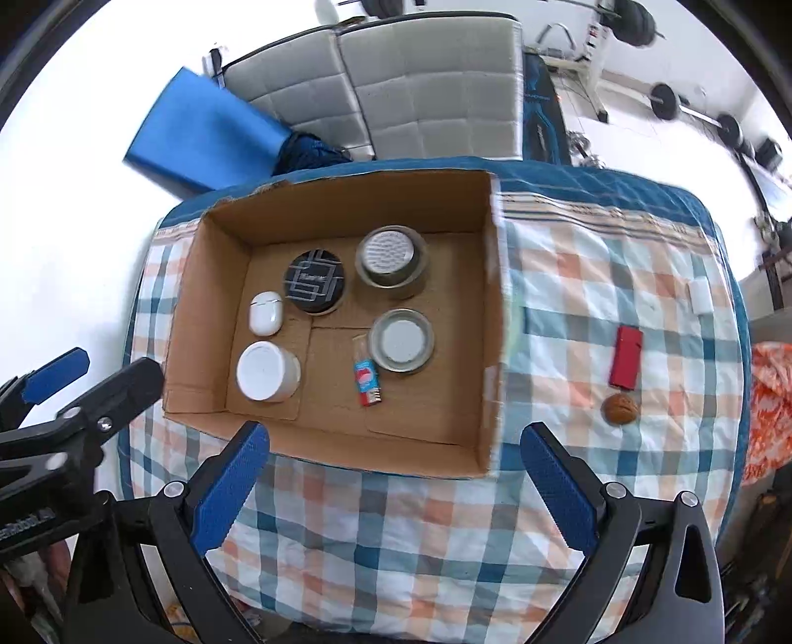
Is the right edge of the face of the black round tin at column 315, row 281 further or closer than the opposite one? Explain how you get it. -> Normal (right, down, forward): [-0.10, -0.27, -0.96]
Result: closer
